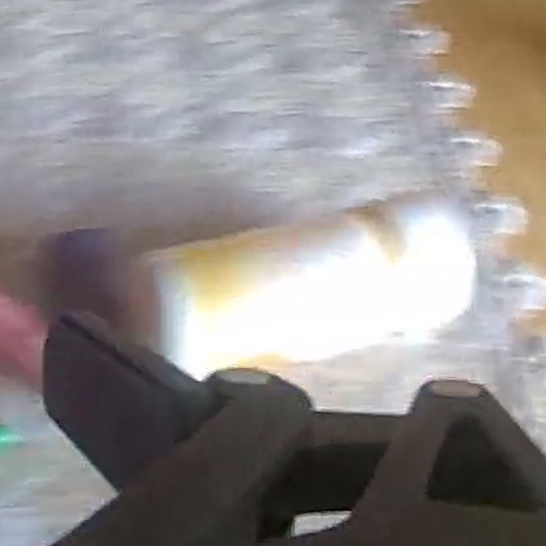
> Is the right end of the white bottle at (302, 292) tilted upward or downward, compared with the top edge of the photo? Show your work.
Ends: right (475, 253); left (125, 324)
Result: upward
